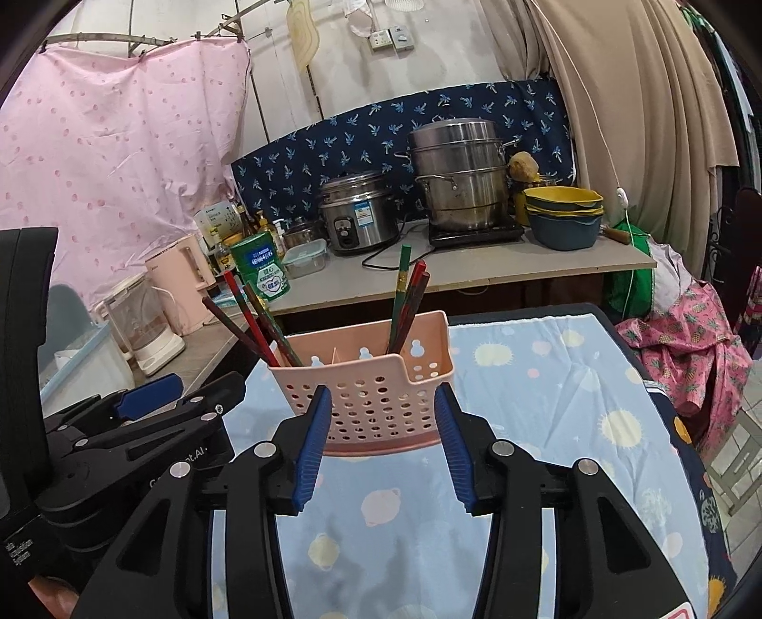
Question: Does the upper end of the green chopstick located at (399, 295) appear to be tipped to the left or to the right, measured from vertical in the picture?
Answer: to the right

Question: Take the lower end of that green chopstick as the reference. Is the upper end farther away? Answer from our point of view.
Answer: no

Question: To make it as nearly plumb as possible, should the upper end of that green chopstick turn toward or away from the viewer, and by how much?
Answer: turn it away from the viewer by 11°

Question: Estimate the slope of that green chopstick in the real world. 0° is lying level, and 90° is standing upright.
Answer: 69°

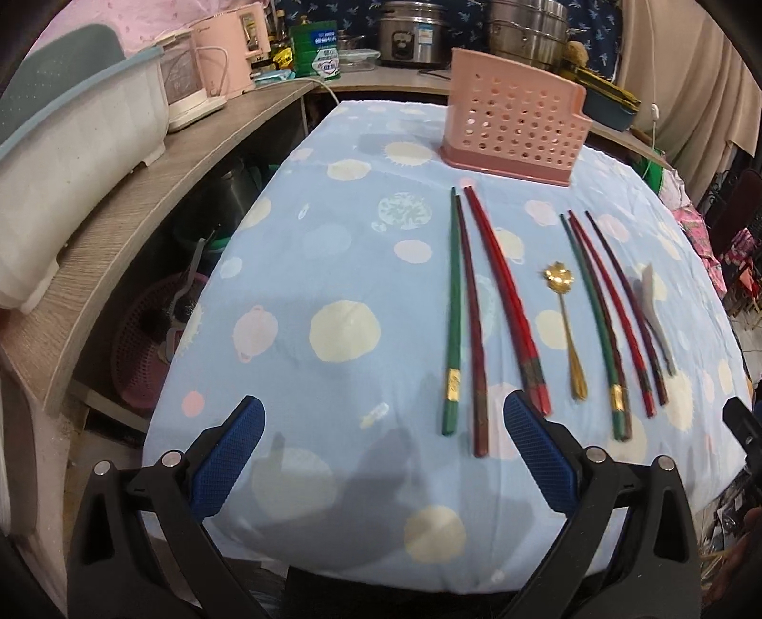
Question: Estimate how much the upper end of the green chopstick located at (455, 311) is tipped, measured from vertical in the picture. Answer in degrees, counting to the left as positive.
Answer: -1

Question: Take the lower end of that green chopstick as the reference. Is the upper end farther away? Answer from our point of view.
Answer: yes

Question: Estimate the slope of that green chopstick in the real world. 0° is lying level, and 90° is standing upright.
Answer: 1°

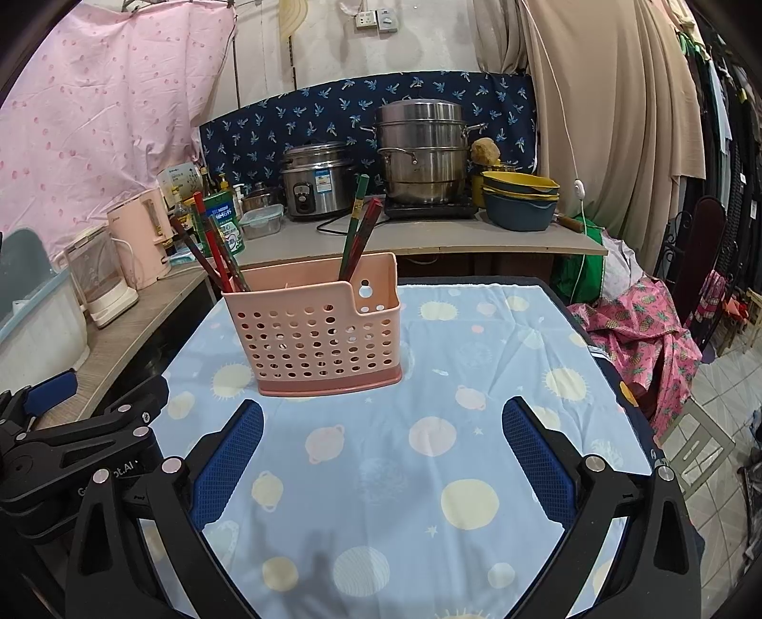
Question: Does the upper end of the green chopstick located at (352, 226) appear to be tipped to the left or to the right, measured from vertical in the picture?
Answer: to the right

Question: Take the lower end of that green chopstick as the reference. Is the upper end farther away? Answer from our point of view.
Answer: no

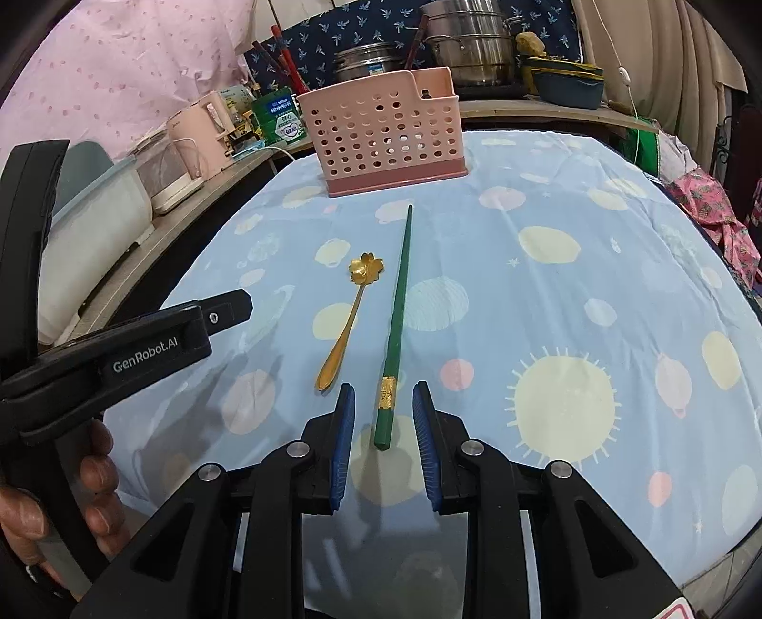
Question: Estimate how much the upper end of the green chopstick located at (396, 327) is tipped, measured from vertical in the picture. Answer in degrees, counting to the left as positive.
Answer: -7

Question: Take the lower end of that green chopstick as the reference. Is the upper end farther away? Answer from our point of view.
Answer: yes

